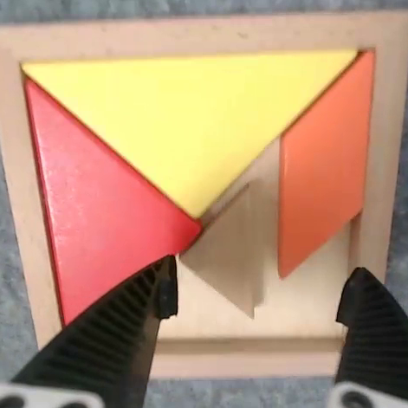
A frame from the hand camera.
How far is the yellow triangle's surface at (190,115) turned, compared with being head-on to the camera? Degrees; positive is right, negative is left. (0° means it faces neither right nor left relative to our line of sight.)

-5

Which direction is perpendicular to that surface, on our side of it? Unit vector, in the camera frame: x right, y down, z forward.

x=-0.05, y=0.27, z=-0.96

